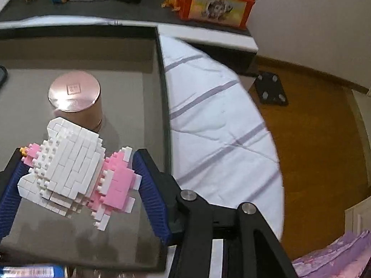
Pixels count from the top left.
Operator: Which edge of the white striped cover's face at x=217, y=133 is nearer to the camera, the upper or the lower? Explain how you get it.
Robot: Normal (right, down, forward): [0.27, -0.43, -0.86]
Result: lower
